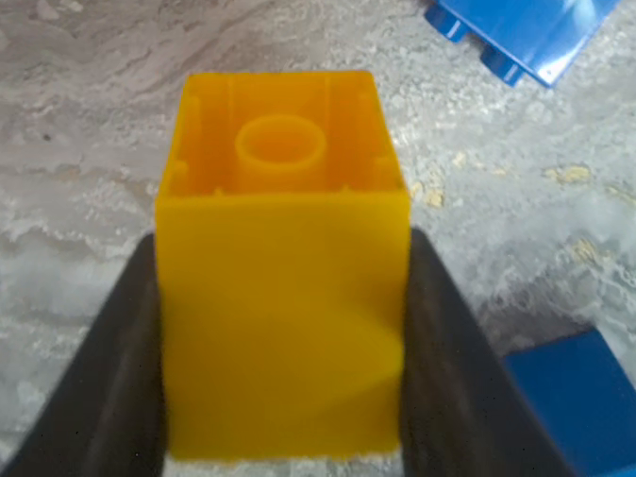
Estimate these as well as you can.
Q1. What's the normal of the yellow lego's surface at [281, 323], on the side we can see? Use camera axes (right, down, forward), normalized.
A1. [0.06, 0.56, -0.83]

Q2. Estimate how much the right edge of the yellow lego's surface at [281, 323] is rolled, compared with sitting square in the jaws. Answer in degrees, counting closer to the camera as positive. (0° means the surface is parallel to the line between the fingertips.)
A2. 0

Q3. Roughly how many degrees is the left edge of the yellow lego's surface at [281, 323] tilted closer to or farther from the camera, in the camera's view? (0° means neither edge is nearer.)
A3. Closer by 1°.

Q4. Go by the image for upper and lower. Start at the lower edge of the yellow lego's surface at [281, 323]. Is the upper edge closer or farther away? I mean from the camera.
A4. Closer.

